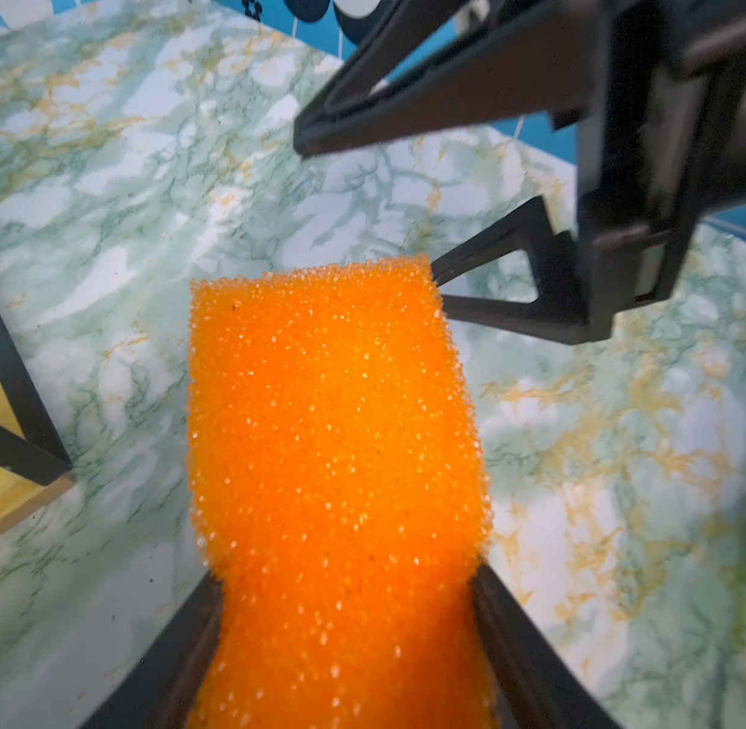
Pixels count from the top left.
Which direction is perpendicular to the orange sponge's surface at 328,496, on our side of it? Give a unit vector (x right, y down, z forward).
(0.09, -0.46, -0.88)

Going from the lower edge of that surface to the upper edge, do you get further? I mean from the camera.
yep

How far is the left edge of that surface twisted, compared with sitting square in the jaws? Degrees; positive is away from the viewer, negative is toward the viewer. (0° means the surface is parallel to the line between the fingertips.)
-2

